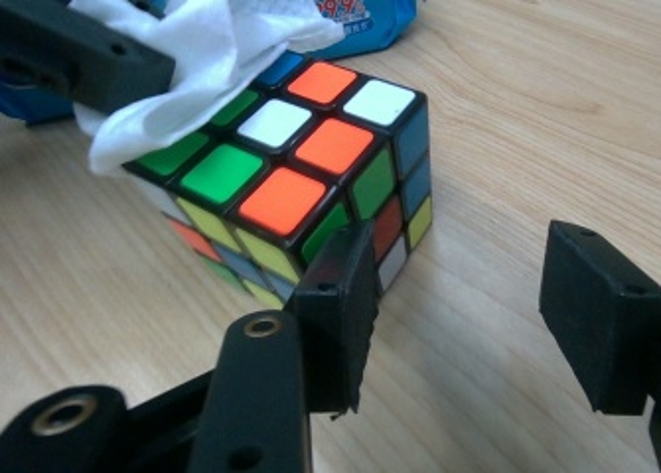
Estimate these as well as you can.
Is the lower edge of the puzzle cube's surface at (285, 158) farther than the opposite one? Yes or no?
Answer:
No
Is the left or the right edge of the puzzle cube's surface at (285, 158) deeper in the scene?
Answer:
Left
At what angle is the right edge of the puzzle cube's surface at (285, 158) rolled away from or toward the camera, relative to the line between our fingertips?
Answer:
Toward by 6°
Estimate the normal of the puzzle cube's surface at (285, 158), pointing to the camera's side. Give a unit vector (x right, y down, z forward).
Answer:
(-0.26, -0.51, -0.82)
